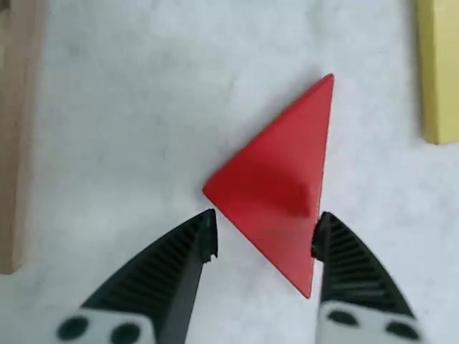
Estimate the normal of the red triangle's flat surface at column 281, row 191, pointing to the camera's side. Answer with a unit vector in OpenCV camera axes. (0.00, 0.22, -0.98)
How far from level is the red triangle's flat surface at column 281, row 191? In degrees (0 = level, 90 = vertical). 1°.
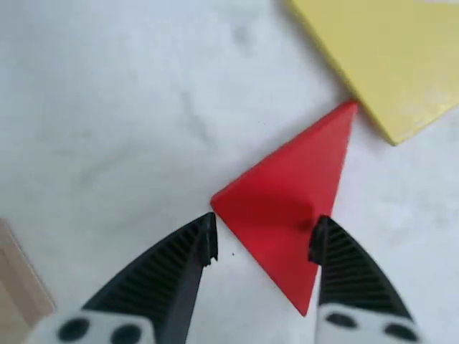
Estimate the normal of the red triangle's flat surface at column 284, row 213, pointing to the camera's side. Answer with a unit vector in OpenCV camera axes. (-0.04, 0.37, -0.93)
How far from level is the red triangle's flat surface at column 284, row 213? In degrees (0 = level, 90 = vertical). 4°.
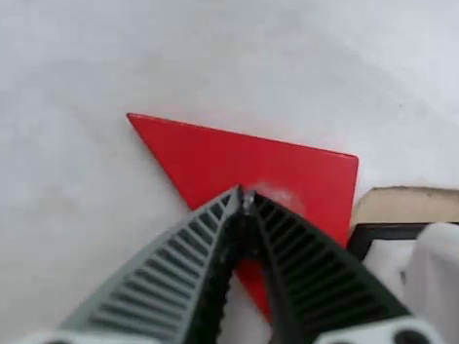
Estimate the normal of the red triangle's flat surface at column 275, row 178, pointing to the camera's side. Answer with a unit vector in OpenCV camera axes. (0.07, 0.06, -1.00)
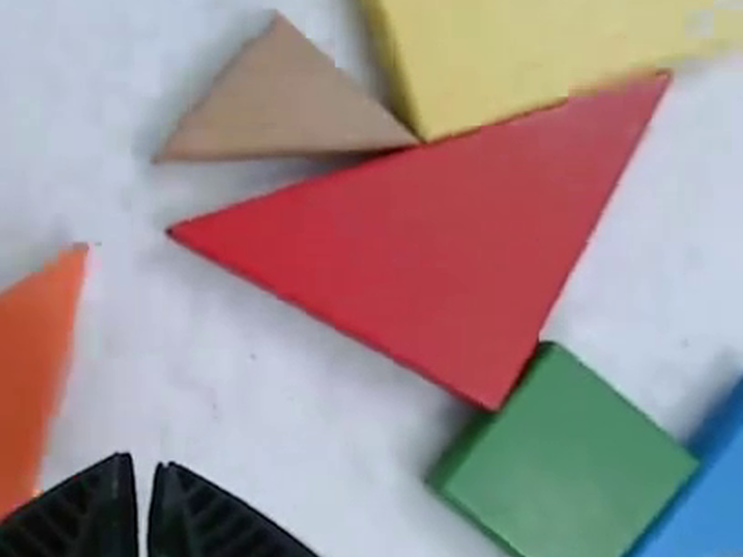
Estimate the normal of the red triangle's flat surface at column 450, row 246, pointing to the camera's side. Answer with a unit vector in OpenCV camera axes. (0.27, 0.00, -0.96)
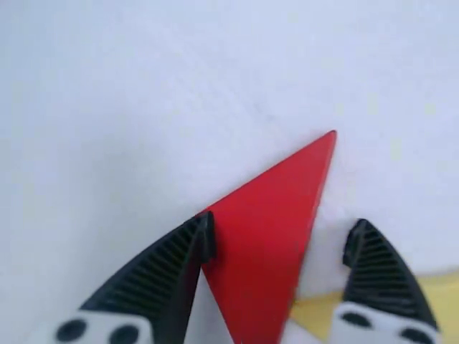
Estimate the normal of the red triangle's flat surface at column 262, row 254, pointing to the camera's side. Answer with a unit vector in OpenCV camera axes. (-0.41, 0.07, -0.91)
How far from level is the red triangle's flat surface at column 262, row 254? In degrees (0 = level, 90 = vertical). 5°.
